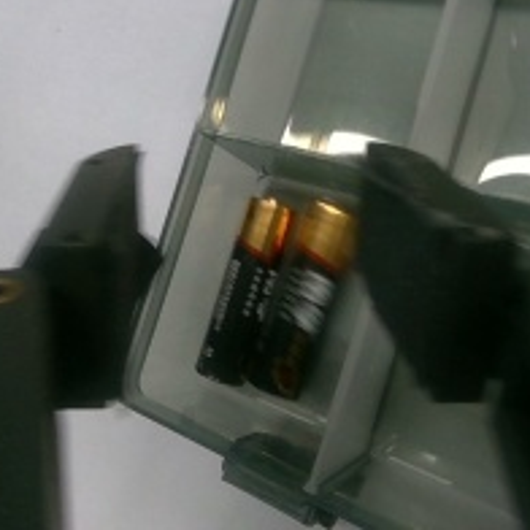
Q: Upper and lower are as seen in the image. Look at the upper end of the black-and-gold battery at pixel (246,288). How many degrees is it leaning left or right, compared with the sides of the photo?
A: right by 18 degrees
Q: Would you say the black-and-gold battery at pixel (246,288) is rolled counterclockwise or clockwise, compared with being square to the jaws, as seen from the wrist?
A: clockwise
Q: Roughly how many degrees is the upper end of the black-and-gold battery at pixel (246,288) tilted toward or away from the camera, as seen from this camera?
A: toward by 5 degrees
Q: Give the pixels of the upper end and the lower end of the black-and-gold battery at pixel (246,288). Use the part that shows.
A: (275,199) and (216,380)
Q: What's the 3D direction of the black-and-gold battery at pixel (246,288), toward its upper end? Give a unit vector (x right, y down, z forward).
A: [0.31, -0.95, -0.03]
